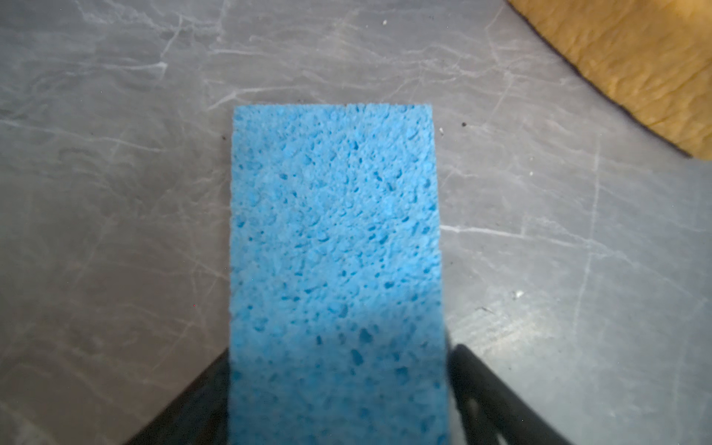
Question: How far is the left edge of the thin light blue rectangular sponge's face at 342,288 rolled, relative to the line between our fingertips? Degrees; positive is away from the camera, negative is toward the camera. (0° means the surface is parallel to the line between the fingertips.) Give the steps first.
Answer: Normal (right, down, forward): (0.05, -0.11, -0.99)
Line between the fingertips: (1.00, 0.00, 0.05)
Result: 0

